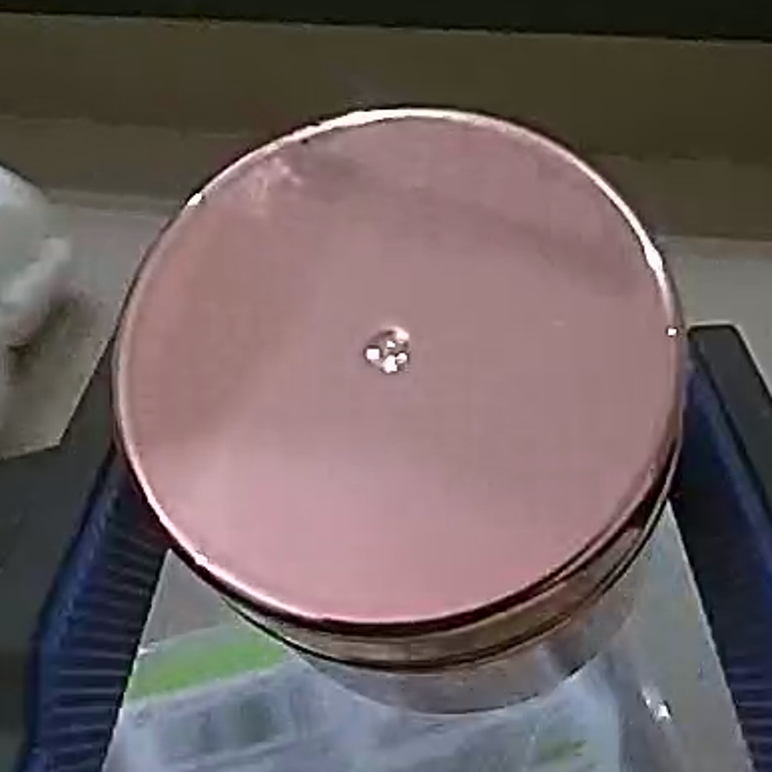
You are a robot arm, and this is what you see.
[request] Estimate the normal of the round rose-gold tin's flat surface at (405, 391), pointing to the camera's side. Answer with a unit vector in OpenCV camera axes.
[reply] x=-0.16, y=-0.30, z=-0.94
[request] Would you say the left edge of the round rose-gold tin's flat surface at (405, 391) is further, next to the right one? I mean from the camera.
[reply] yep
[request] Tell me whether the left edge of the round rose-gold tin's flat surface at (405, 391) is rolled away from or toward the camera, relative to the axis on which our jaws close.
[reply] away from the camera
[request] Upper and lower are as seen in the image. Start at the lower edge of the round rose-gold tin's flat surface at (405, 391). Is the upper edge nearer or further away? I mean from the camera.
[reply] further away
